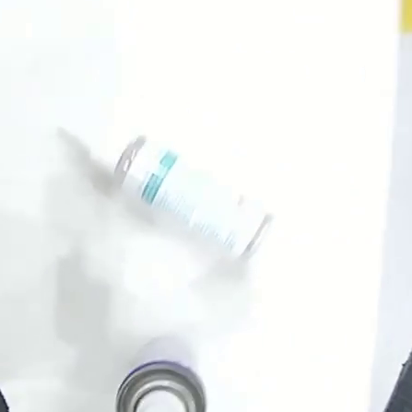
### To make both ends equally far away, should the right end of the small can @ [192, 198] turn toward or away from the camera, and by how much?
turn it 3 deg away from the camera

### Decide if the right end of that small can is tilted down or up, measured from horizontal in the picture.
down

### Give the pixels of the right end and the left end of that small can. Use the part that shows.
[261, 239] and [120, 156]

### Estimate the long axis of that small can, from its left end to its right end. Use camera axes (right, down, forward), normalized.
[0.86, 0.51, -0.02]

